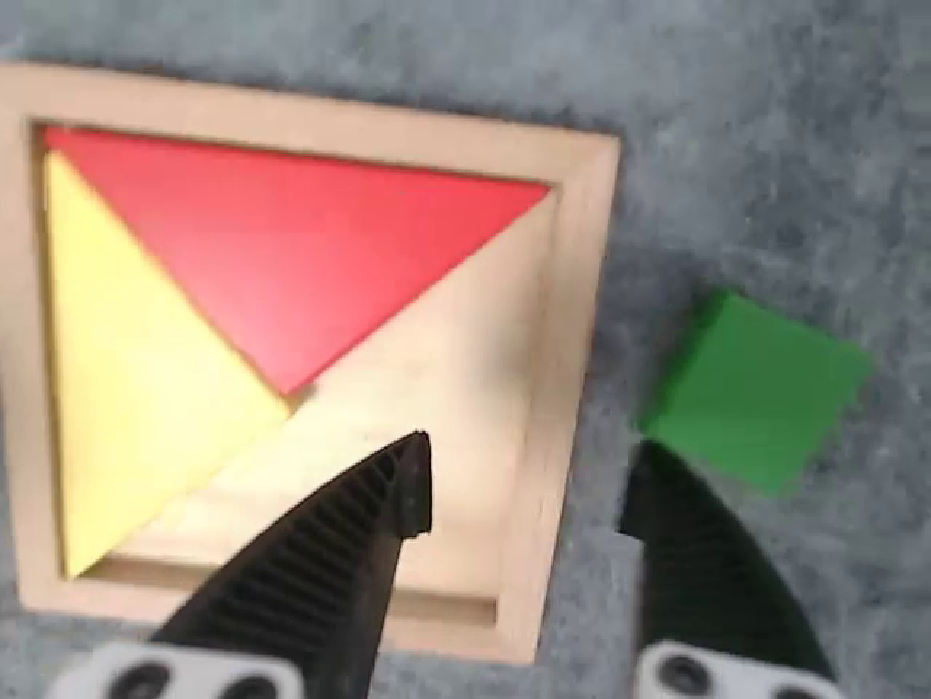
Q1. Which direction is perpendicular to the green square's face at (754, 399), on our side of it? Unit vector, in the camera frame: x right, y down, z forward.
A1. (-0.02, 0.25, -0.97)

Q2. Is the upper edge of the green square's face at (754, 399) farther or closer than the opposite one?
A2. Closer.

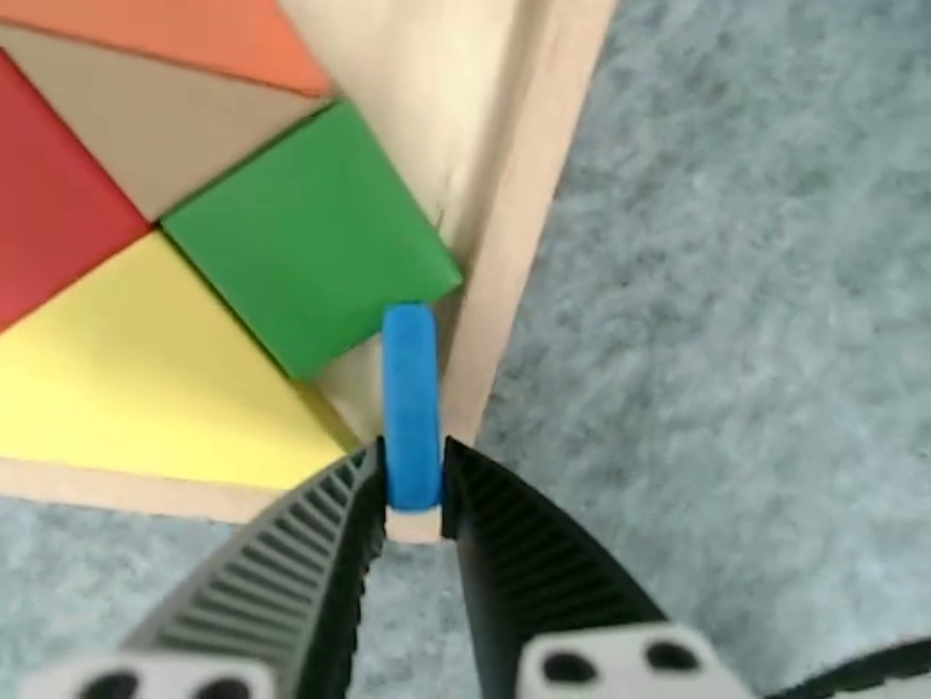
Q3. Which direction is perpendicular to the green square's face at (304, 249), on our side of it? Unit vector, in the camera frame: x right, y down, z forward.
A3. (0.14, 0.56, -0.81)

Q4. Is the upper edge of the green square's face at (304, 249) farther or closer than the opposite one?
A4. Closer.

